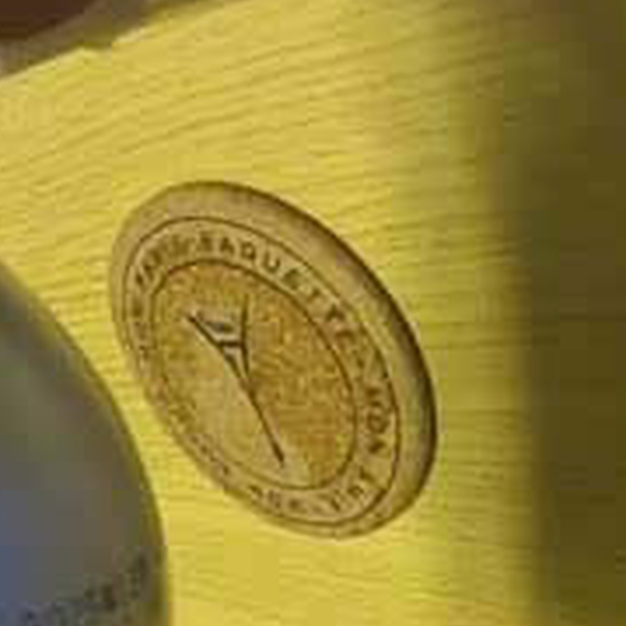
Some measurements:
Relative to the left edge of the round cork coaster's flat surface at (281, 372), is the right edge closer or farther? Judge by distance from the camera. closer
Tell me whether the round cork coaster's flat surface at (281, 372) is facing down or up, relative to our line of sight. down
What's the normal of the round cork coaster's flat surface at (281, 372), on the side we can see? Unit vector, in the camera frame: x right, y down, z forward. x=-0.61, y=0.42, z=-0.67
